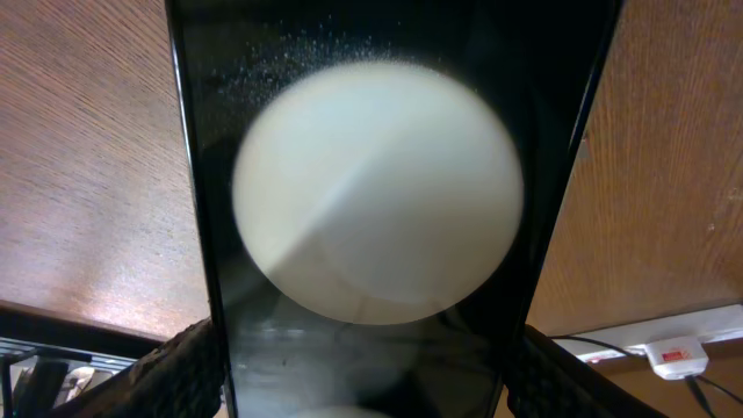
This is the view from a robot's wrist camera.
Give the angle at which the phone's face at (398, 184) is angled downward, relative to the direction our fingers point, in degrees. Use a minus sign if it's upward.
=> -2
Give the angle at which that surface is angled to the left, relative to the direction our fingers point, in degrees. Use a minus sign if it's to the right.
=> -1
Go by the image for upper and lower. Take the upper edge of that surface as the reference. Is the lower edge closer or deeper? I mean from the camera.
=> Deeper
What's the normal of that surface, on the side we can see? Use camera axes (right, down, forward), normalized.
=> x=0.01, y=0.41, z=-0.91
